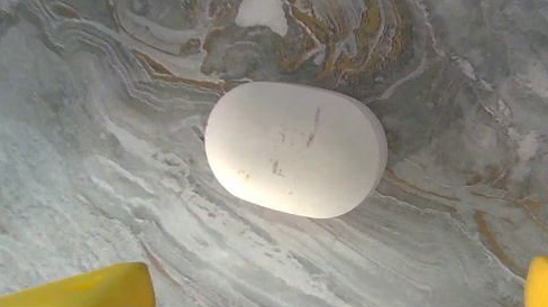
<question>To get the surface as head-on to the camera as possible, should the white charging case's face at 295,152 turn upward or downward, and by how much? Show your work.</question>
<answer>Normal (right, down, forward): [-0.38, 0.11, -0.92]
Result: Turn it 7 deg upward.</answer>
